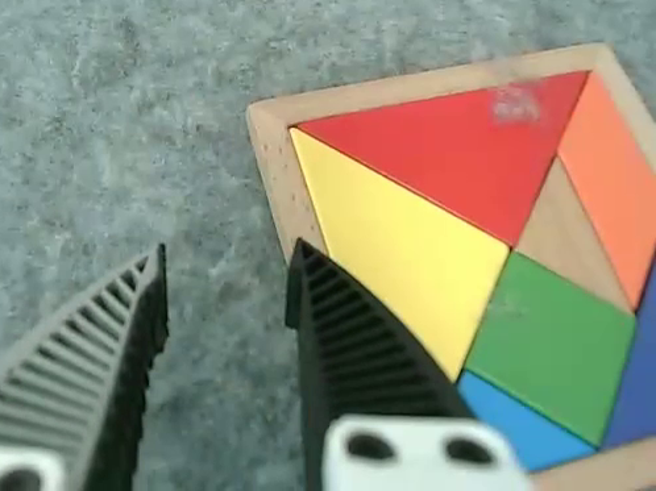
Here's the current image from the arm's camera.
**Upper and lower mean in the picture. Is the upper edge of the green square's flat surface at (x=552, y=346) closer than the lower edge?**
no

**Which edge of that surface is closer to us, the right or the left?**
left

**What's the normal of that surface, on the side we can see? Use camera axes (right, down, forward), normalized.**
(0.18, -0.27, -0.94)

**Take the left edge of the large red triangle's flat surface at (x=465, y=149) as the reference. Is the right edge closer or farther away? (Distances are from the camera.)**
farther away

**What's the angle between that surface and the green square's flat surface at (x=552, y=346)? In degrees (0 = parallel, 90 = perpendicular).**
1 deg

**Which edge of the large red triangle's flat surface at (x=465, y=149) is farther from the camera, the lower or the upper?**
upper

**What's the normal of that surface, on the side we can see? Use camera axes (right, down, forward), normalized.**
(0.19, -0.29, -0.94)

